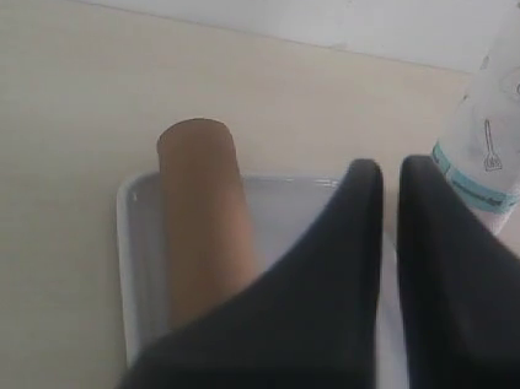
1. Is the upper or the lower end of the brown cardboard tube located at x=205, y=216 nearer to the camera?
Lower
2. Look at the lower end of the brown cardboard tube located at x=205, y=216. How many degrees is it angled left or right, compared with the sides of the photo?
7 degrees right
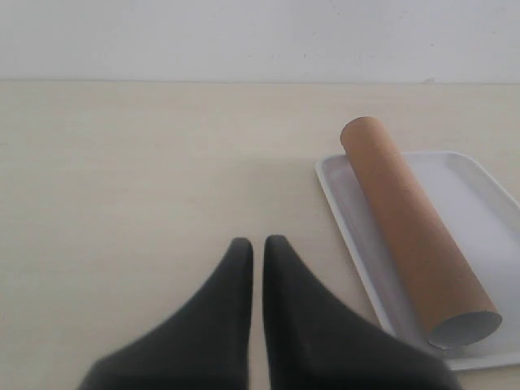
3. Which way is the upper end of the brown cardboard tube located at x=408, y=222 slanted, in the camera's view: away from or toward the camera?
Away
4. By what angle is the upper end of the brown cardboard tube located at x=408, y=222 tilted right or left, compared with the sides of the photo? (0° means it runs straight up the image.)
27 degrees left
